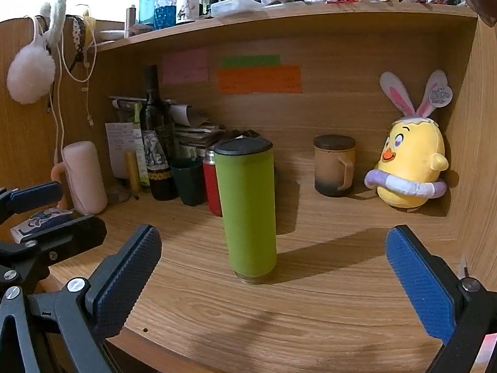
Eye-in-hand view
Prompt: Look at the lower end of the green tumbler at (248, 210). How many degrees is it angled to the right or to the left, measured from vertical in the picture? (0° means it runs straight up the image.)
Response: 4 degrees to the right

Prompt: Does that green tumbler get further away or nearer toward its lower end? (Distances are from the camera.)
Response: further away

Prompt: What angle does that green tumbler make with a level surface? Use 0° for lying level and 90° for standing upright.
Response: 89 degrees

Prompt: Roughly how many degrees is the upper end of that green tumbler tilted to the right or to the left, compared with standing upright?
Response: 1 degree to the right

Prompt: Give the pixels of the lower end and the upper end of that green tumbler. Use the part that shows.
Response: (253, 283) and (244, 137)

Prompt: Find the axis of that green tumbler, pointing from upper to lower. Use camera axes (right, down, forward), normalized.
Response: (0.05, 0.91, 0.41)

